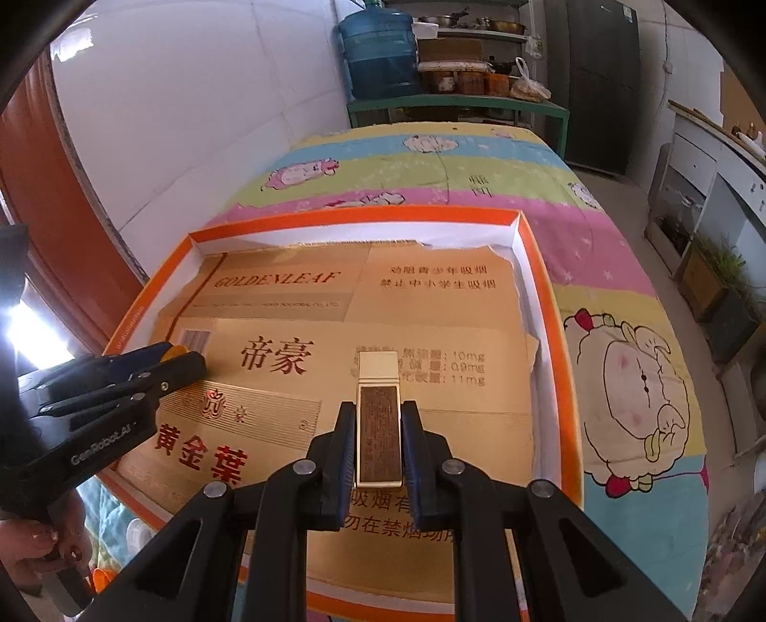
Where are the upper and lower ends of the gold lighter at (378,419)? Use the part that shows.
(377,351) and (379,487)
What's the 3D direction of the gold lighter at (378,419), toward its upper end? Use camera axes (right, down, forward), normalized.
(-0.02, -0.78, 0.62)
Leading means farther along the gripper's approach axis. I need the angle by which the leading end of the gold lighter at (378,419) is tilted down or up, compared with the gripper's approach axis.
Up by 41 deg.
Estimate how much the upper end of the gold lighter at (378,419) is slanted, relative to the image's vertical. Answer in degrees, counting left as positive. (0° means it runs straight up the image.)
1
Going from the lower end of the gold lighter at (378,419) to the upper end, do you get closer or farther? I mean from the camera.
Farther.
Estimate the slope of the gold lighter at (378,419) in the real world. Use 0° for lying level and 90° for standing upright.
4 deg.
